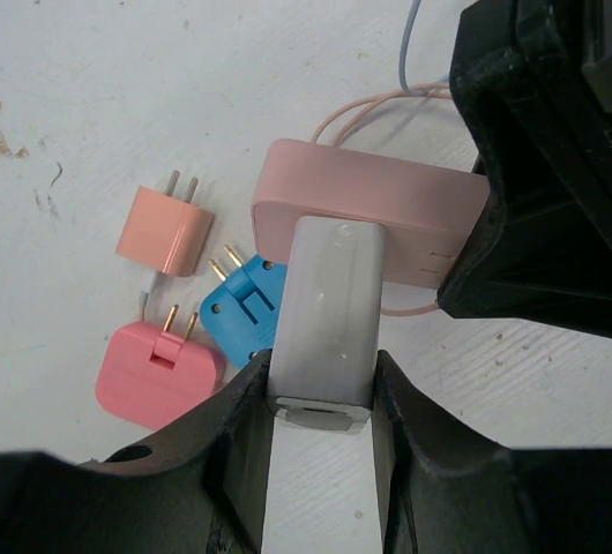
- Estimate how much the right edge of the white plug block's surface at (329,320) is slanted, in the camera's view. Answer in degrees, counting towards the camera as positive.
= 0
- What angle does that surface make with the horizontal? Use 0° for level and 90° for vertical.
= 26°
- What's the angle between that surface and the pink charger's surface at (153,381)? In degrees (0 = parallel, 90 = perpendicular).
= 29°
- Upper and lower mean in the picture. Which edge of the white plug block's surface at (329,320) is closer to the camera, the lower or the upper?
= lower
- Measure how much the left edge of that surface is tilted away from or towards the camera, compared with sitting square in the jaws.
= towards by 2°
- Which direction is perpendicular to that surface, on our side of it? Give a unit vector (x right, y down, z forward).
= (-0.04, -0.45, -0.89)
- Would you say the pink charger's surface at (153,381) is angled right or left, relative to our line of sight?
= left
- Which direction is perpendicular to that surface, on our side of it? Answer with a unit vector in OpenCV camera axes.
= (-0.14, 0.04, -0.99)
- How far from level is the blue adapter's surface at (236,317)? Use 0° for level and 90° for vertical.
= 2°
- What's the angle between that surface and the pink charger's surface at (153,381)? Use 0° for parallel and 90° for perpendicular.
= 7°
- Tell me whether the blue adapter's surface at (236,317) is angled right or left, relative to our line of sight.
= left
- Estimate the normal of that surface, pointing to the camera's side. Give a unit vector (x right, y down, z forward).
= (-0.18, -0.07, -0.98)
